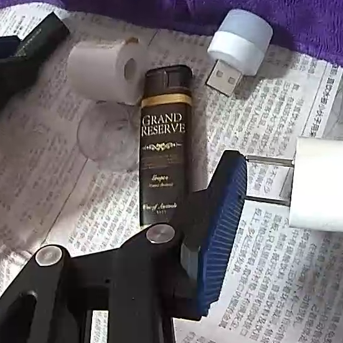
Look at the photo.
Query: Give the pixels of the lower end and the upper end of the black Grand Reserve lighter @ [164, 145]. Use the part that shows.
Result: [165, 227] and [169, 63]
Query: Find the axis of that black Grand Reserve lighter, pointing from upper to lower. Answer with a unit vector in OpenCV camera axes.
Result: [-0.02, 0.95, -0.31]
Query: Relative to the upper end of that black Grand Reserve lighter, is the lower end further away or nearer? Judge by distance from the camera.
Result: nearer
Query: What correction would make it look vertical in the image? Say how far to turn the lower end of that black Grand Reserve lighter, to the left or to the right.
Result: turn it 1 degree right
